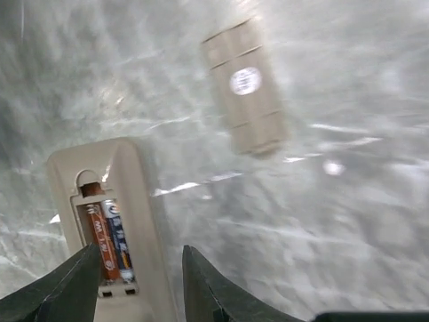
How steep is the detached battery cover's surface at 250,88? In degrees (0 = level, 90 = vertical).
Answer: 1 degree
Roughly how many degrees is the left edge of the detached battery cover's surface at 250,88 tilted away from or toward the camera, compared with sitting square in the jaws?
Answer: 10 degrees away from the camera
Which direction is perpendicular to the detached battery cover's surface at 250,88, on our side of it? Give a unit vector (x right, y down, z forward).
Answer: (-0.01, 0.12, -0.99)
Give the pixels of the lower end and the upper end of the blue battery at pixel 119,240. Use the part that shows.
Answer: 129,282 and 109,199
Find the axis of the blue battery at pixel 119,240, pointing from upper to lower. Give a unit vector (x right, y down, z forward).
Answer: (0.17, 0.98, 0.13)
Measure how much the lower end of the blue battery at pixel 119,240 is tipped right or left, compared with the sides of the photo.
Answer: 14 degrees right
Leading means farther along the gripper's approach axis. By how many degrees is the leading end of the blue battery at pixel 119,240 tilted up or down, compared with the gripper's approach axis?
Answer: 54 degrees up
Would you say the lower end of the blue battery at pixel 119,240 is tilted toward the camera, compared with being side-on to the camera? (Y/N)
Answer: N
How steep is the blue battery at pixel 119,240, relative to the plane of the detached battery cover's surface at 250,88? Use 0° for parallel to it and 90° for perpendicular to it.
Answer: 1 degree
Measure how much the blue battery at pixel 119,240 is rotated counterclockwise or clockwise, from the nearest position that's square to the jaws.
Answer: 14 degrees counterclockwise
